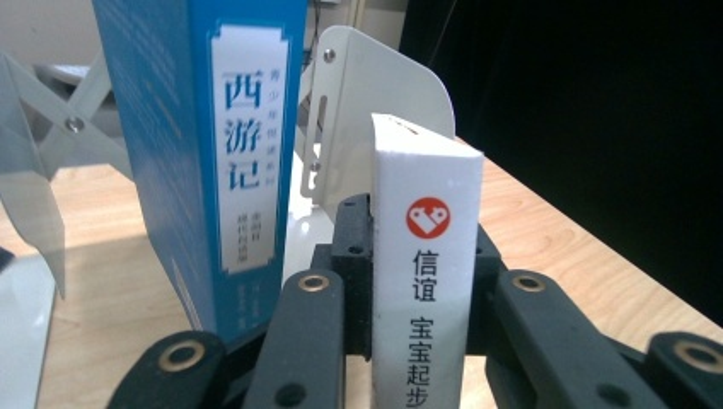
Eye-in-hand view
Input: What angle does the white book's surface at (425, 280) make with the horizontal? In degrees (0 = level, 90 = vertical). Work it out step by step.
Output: Normal (right, down, forward): x=-0.04, y=0.28, z=-0.96
Up: x=0.19, y=-0.79, z=-0.58
Result: 71 degrees
